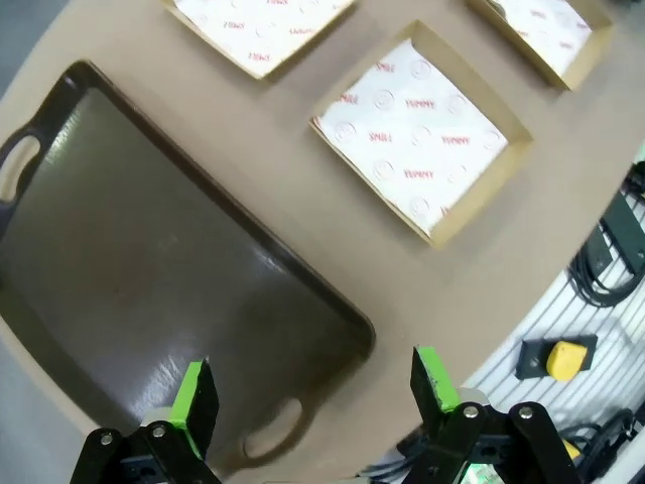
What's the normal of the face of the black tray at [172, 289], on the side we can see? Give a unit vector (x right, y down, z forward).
(-0.01, 0.11, -0.99)
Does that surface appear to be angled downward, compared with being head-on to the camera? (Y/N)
Y
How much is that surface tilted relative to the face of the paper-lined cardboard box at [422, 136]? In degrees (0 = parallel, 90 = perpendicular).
2°.
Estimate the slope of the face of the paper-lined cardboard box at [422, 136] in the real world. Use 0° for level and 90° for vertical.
1°.
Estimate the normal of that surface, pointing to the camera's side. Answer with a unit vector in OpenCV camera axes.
(0.02, 0.10, -0.99)
